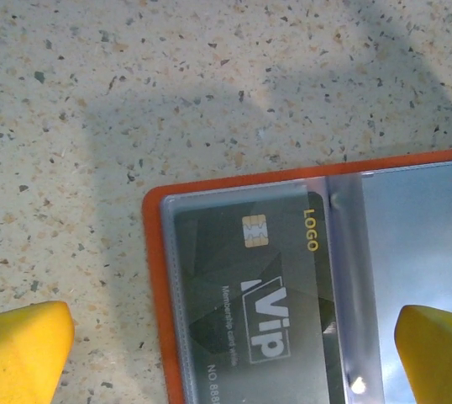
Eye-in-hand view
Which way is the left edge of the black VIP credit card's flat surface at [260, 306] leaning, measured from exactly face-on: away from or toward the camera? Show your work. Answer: Normal (right, down, forward): (0.07, 0.07, -1.00)
Result: toward the camera
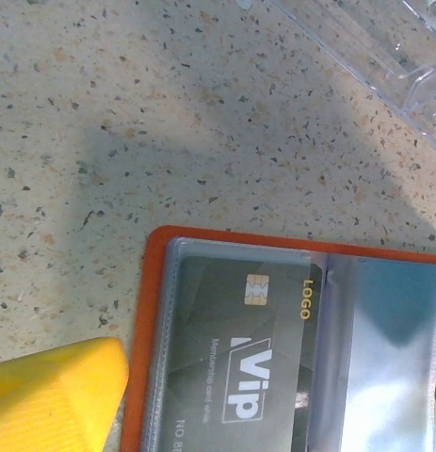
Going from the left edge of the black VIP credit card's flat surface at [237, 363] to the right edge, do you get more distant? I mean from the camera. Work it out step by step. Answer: Normal (right, down, forward): (0.16, -0.03, -0.99)
Result: yes
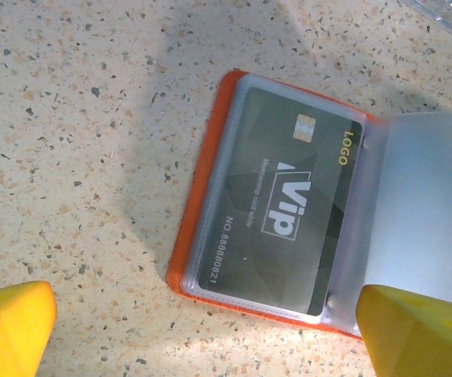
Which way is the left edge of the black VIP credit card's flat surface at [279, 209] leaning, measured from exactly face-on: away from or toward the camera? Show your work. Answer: Normal (right, down, forward): (0.17, -0.08, -0.98)
Result: toward the camera
